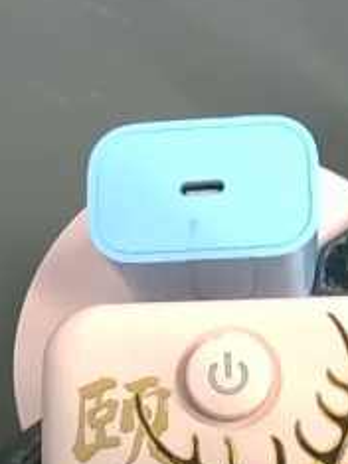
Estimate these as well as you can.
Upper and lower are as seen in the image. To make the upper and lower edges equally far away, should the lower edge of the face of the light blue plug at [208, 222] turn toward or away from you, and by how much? turn it 23° away from me
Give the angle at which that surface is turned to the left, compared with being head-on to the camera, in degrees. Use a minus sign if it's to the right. 8
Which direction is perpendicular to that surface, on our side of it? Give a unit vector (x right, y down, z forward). [-0.17, -0.38, -0.91]
